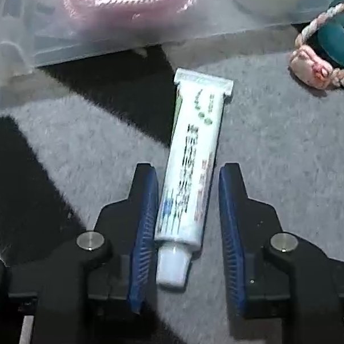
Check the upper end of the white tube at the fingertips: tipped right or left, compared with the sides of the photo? right
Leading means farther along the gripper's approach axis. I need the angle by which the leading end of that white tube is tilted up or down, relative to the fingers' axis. 41 degrees up
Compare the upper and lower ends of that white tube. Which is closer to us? the lower end
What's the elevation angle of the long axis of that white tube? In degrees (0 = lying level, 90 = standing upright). 4 degrees
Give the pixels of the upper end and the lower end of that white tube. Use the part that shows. (203, 72) and (170, 290)
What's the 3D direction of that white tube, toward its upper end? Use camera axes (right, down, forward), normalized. [0.16, -0.93, 0.33]
